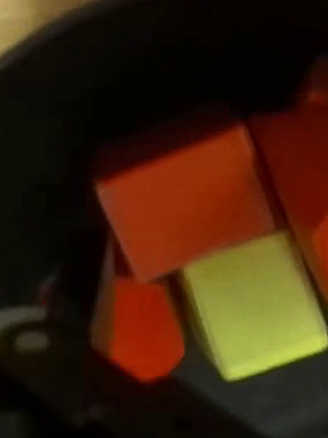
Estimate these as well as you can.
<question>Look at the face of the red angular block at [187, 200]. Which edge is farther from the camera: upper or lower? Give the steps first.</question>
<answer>Normal (right, down, forward): [0.09, 0.30, -0.95]
Result: lower</answer>
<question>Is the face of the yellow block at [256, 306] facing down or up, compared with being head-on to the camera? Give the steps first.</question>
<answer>Normal (right, down, forward): [0.03, 0.24, -0.97]
Result: down</answer>
